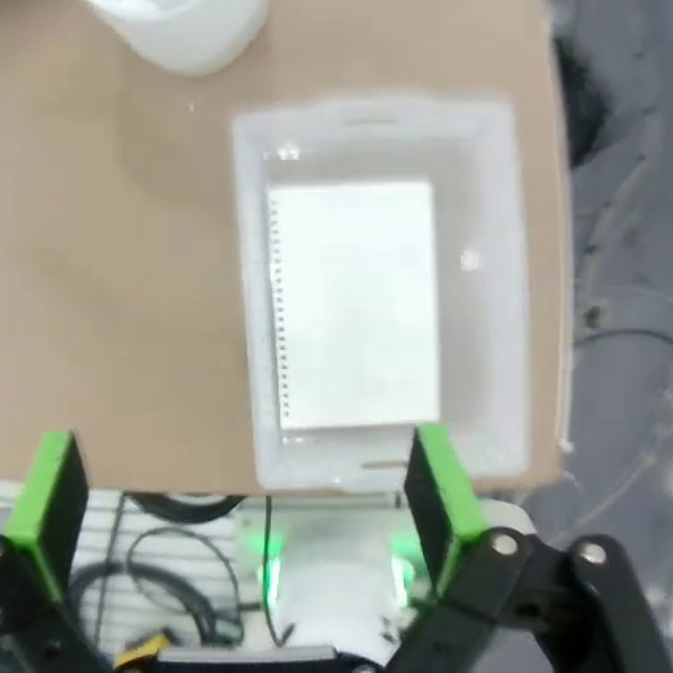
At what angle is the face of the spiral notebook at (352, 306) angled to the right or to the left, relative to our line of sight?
3° right
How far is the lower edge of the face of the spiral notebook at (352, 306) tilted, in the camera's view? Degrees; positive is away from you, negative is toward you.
4
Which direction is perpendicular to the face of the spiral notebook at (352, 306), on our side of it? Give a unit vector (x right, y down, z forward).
(0.03, 0.12, -0.99)
